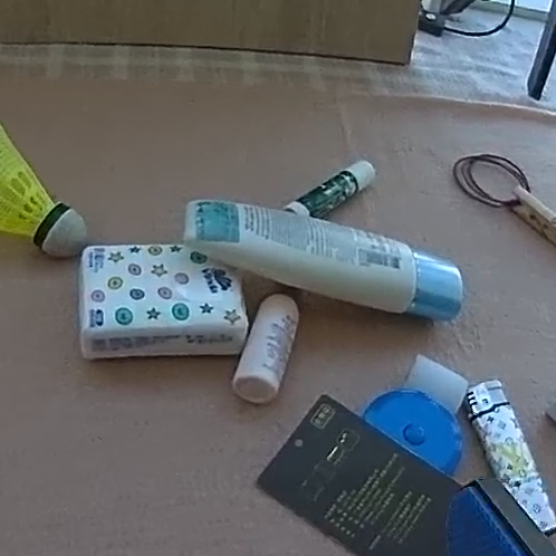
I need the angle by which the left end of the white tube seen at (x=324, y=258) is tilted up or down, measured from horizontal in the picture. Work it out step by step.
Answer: Ends: left (x=184, y=219); right (x=463, y=299)
Result: 16 degrees up
